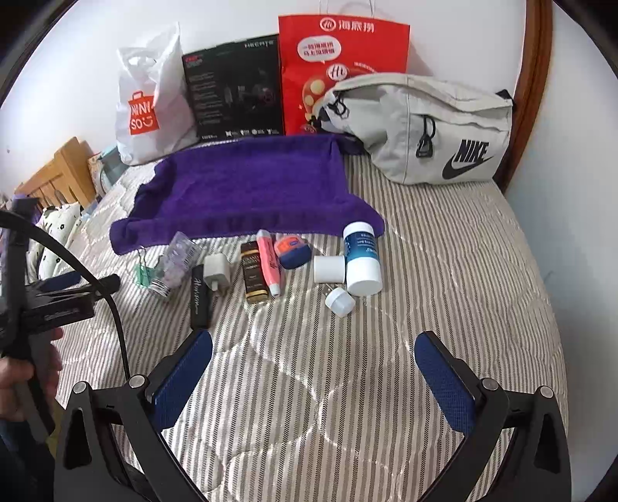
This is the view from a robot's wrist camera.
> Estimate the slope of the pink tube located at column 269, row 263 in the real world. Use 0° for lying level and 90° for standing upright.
2°
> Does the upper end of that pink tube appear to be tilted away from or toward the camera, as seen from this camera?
away
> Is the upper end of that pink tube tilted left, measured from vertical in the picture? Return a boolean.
true
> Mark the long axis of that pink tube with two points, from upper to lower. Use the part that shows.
column 262, row 229 and column 276, row 297
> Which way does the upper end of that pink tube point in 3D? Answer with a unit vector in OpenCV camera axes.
x=-0.26, y=-0.78, z=0.57
